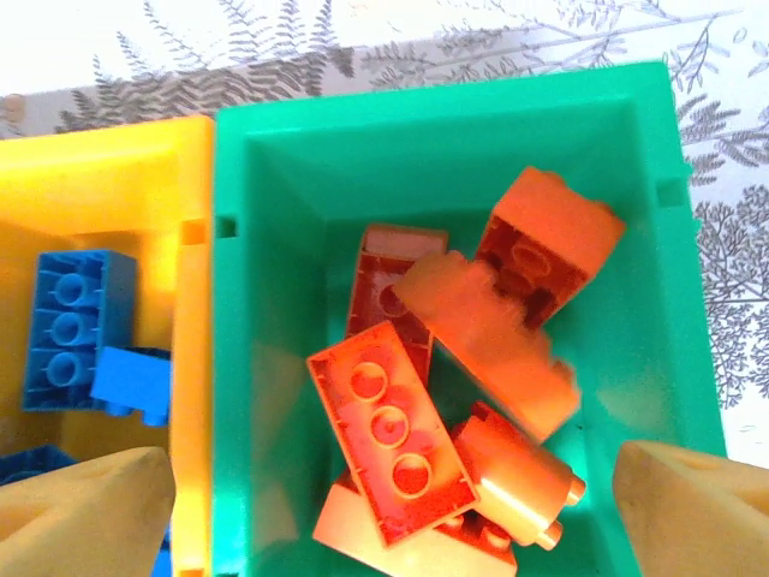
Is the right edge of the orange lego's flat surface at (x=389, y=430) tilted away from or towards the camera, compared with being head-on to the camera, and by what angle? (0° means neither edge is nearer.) Towards the camera by 4 degrees.
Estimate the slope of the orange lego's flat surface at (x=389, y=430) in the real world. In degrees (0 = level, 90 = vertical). 9 degrees.
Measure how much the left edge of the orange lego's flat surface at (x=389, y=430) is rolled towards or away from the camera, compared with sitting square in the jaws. Away from the camera by 4 degrees.
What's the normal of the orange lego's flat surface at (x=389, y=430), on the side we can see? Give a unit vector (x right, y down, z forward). [-0.08, -0.30, -0.95]
